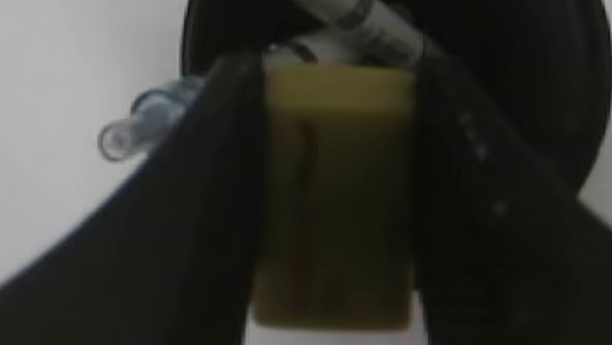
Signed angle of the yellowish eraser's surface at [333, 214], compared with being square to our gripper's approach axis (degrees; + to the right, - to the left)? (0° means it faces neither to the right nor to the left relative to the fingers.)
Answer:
1
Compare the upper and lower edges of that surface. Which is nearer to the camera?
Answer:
Upper
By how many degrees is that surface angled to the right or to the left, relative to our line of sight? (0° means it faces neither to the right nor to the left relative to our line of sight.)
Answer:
2° right
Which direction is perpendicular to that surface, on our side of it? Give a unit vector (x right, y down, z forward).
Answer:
[0.00, 0.35, -0.94]
